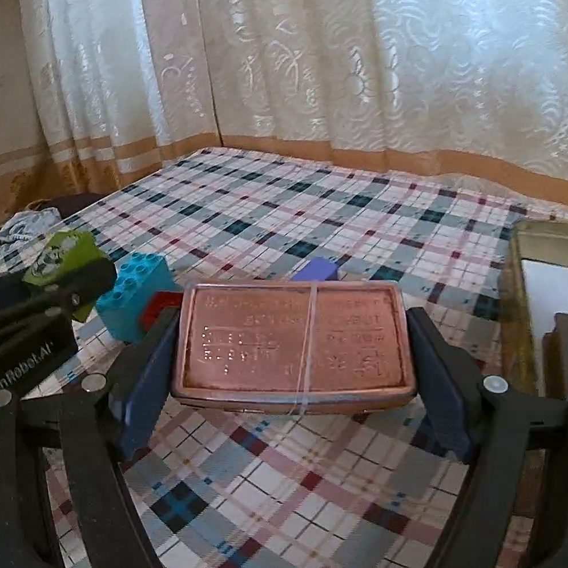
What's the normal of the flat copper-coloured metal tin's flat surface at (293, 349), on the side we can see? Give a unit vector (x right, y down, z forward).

(-0.01, -0.52, -0.85)

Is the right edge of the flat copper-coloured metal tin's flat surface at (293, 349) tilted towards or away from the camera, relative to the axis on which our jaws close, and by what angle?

0 degrees.

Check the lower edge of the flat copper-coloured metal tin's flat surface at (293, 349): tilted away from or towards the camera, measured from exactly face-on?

Towards the camera.

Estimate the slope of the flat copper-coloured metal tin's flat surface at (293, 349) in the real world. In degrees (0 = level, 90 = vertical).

20 degrees.

